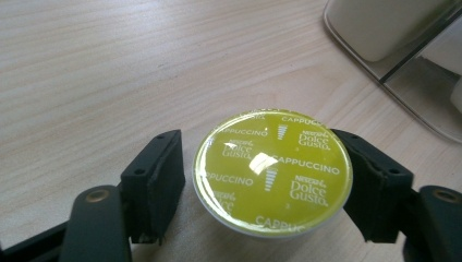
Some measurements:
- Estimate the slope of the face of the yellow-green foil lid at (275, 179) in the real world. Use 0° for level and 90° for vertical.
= 18 degrees
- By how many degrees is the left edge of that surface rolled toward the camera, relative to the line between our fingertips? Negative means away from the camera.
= -2
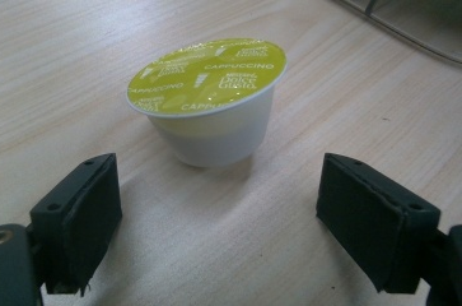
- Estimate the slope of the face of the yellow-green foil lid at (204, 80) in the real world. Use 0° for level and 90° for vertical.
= 20 degrees
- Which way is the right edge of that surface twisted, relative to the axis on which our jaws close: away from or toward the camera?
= toward the camera
